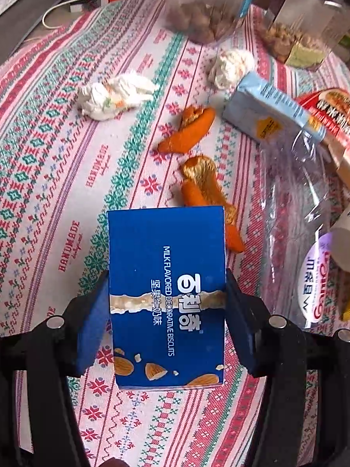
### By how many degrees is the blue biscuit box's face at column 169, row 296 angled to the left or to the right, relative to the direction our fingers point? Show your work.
Normal (right, down, forward): (0.04, -0.12, -0.99)
Fingers: (-0.04, -0.33, 0.94)
Result: 0 degrees

